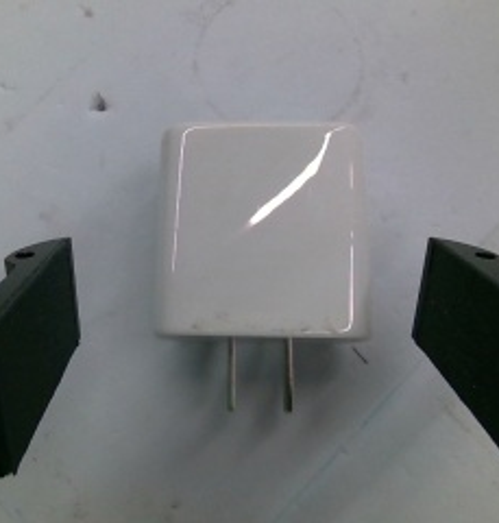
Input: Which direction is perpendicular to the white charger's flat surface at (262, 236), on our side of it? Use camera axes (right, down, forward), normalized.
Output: (0.02, -0.24, -0.97)
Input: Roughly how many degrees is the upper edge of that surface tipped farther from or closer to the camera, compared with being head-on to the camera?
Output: 17° farther
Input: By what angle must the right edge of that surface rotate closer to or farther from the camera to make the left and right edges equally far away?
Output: turn it 3° closer to the camera
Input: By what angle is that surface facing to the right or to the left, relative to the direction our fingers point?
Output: 5° left
